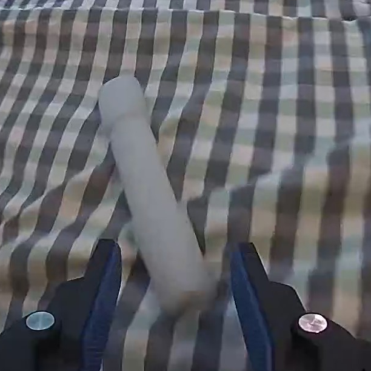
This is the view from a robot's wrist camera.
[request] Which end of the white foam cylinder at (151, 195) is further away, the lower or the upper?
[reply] upper
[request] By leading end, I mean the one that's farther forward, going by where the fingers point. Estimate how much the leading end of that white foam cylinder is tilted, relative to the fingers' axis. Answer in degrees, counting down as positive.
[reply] -37
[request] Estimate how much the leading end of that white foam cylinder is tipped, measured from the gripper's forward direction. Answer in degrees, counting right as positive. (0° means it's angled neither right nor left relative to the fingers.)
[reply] -21
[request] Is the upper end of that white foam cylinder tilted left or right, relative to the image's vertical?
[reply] left
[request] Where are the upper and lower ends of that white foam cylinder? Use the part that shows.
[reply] (115, 77) and (190, 312)
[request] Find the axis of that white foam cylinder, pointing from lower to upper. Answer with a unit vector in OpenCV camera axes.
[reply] (-0.31, -0.79, 0.52)
